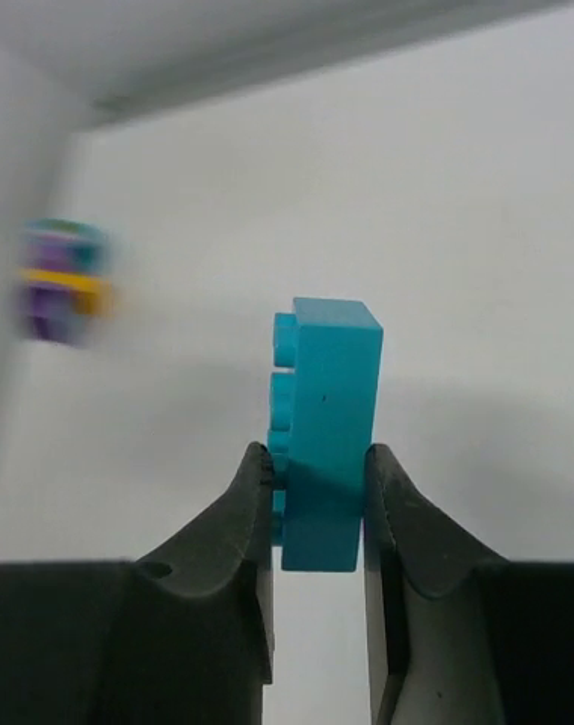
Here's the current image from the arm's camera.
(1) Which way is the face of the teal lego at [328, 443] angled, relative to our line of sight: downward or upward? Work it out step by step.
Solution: Normal (right, down, forward): [-0.08, 0.10, -0.99]
Result: downward
